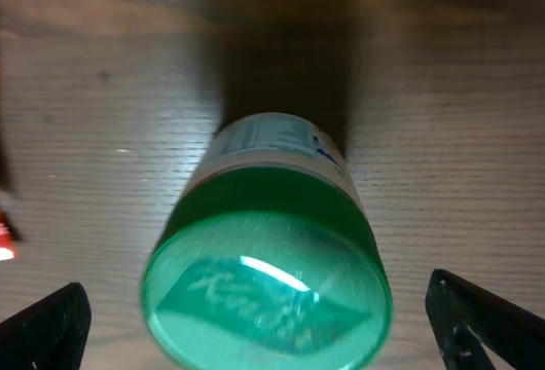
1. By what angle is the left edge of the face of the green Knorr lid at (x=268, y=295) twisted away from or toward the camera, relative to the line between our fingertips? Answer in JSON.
{"direction": "away", "degrees": 5}
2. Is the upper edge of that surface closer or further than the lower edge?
Closer.
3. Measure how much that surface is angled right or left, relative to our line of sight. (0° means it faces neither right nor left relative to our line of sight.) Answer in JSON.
{"direction": "left", "degrees": 3}
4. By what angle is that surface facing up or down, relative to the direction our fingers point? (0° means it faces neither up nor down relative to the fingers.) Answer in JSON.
{"direction": "down", "degrees": 1}
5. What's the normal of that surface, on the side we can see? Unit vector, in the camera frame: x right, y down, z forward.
[-0.03, 0.42, -0.90]
